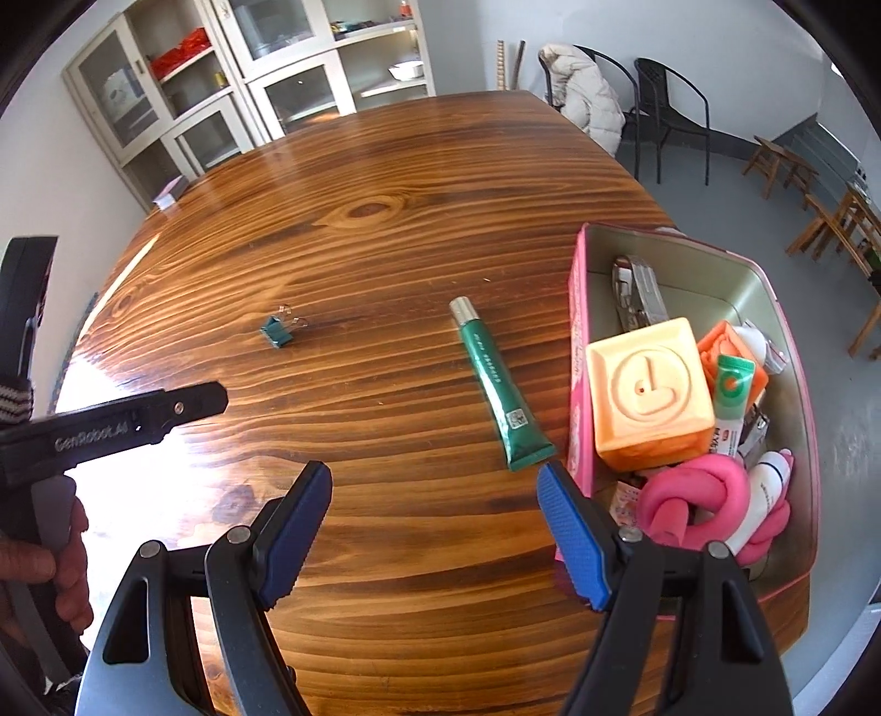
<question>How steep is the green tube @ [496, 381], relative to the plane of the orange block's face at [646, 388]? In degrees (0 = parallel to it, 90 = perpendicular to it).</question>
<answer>15 degrees.</answer>
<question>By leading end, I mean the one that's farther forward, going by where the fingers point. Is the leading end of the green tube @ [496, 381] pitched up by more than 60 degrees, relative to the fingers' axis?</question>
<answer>Nope.</answer>
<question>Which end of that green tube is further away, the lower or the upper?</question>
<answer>Upper.</answer>
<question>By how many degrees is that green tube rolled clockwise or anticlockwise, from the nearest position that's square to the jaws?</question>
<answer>24 degrees anticlockwise.</answer>
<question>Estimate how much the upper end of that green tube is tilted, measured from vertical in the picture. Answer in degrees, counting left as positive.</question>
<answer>24</answer>
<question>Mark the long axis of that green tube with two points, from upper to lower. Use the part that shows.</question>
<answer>[456, 298] and [533, 466]</answer>
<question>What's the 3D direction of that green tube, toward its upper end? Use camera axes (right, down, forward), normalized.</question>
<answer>[-0.32, -0.81, 0.50]</answer>
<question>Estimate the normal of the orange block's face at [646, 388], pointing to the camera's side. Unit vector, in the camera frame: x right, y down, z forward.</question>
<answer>[-0.59, -0.48, -0.65]</answer>
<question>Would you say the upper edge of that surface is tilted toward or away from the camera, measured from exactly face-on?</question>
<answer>Away.</answer>
